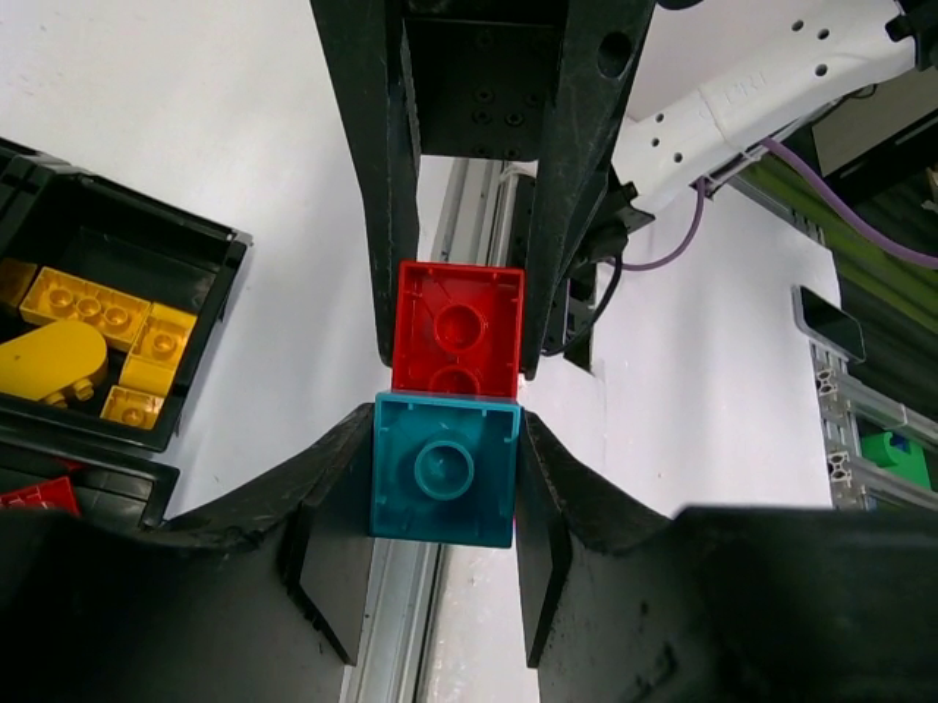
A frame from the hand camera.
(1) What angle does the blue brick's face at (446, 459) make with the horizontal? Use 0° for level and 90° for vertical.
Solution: 35 degrees.
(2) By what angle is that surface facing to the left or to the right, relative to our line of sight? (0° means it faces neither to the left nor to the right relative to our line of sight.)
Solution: To the left by 4 degrees.
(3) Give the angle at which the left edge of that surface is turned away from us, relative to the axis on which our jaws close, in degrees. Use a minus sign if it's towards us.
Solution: 1
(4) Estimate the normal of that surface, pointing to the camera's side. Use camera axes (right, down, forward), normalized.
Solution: (-0.03, -0.07, -1.00)
